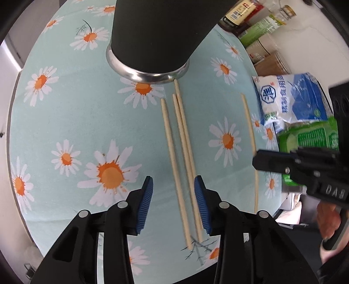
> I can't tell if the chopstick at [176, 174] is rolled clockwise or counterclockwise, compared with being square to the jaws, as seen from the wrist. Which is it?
CCW.
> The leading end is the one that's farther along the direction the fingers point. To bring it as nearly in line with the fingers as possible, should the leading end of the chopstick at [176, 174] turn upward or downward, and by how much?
Turn it 71° down.
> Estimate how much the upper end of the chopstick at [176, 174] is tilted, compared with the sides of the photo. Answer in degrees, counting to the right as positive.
-11
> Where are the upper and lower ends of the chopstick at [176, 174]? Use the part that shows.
[162, 98] and [190, 249]
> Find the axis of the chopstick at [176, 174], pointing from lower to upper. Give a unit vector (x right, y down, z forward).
[-0.18, -0.98, 0.09]
